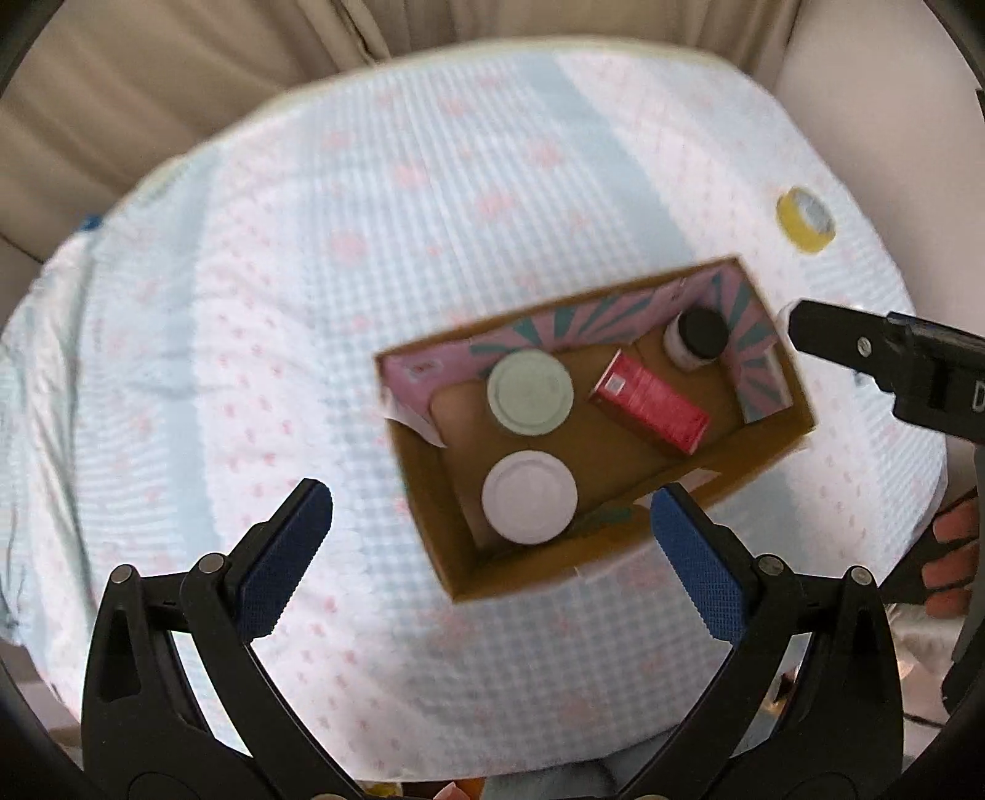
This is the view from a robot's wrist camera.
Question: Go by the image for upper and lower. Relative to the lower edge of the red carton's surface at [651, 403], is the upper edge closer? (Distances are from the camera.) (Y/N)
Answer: N

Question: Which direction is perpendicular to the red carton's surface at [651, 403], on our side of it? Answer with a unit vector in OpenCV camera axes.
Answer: [-0.03, -0.14, -0.99]

